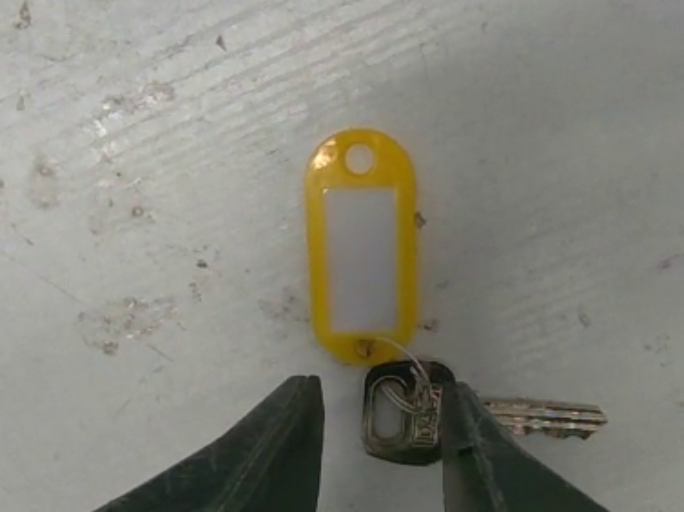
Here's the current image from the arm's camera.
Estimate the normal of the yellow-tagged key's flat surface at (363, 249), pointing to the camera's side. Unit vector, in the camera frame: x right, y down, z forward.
[-0.08, 0.18, -0.98]
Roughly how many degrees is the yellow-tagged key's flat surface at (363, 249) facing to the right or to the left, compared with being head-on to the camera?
to the left by 3°
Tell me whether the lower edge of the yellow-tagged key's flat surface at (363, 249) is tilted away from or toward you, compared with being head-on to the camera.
away from me
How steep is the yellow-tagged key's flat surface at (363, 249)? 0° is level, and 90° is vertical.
1°
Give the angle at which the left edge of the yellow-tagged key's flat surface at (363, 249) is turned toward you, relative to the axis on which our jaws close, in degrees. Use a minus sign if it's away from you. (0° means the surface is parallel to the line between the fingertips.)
1
